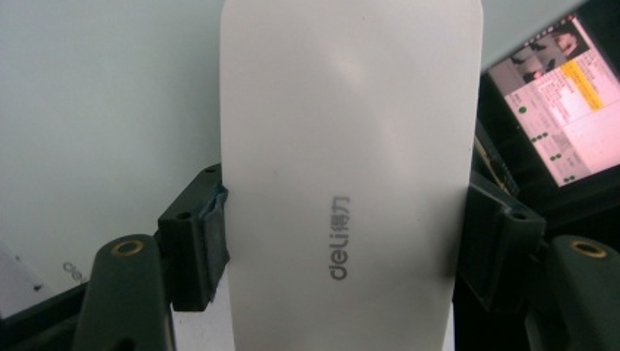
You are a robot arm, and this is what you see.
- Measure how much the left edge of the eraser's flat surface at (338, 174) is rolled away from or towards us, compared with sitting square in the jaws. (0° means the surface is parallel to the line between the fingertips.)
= away from us by 3 deg
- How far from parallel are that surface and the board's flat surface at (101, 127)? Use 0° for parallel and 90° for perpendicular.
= 5 deg
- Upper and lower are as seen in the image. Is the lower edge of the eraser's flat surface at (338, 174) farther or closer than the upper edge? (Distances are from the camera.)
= farther
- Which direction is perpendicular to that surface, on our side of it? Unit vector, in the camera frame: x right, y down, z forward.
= x=-0.05, y=0.19, z=-0.98
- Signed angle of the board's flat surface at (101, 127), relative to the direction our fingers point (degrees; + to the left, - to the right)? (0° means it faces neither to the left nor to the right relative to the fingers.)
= 3
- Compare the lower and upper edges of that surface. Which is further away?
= the lower edge
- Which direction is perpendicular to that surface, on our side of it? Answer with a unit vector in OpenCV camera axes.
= x=-0.04, y=0.27, z=-0.96
